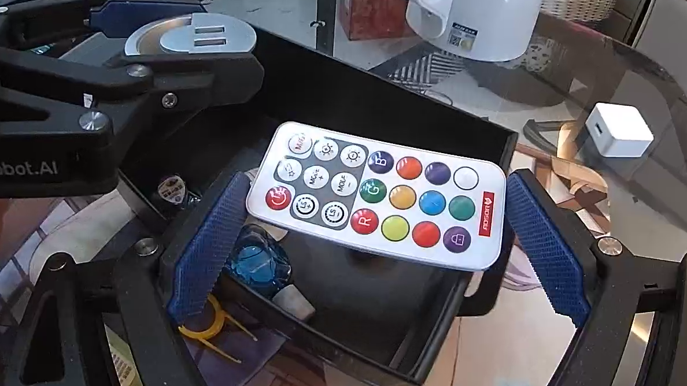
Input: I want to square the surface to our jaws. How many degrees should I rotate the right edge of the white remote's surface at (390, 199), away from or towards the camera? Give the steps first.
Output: Normal (right, down, forward): [-0.10, -0.35, -0.93]
Line between the fingertips: [1.00, 0.02, -0.09]
Result: turn it away from the camera by 1 degree
